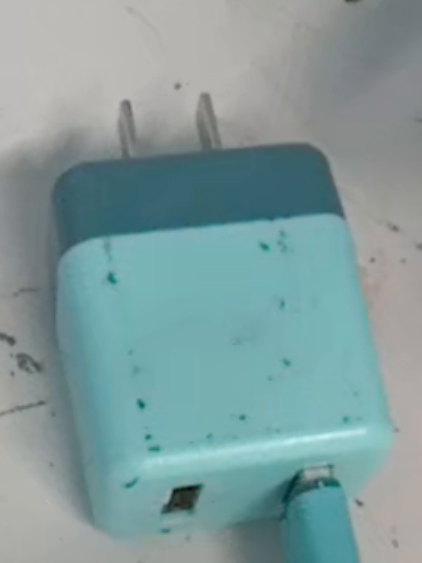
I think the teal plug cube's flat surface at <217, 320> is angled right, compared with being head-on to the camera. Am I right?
Yep

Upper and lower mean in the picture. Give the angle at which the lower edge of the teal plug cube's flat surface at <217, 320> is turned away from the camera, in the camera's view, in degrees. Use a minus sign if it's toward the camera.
-28

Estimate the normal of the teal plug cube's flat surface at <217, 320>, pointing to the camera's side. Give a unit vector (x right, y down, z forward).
(0.12, -0.49, -0.87)

